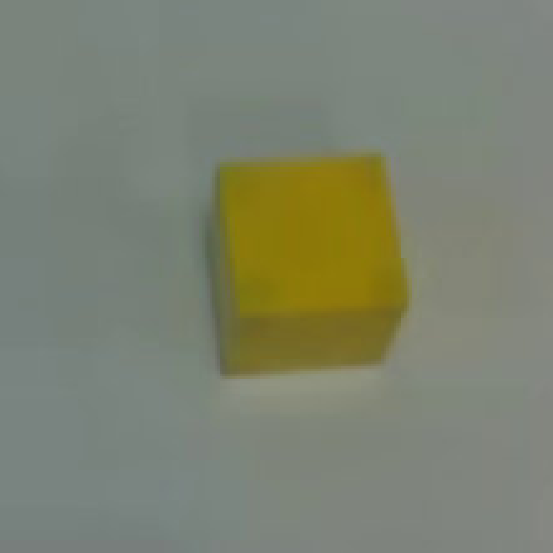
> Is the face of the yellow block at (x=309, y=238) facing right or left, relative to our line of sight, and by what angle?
6° right.
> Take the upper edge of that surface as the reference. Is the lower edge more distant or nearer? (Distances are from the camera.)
Nearer.
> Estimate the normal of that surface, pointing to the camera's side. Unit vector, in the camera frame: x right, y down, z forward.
(0.07, -0.40, -0.91)
